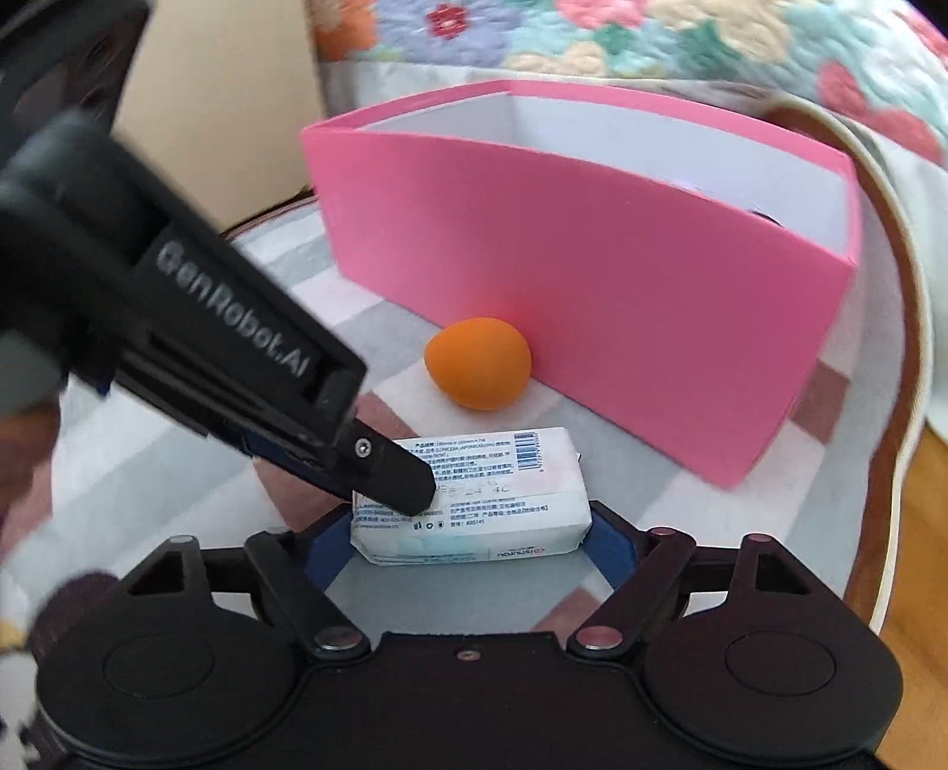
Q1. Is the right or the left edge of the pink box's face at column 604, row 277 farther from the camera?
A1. left

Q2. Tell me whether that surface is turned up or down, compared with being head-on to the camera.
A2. down

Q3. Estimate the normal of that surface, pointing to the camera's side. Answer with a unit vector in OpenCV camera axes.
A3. [-0.68, 0.57, -0.46]

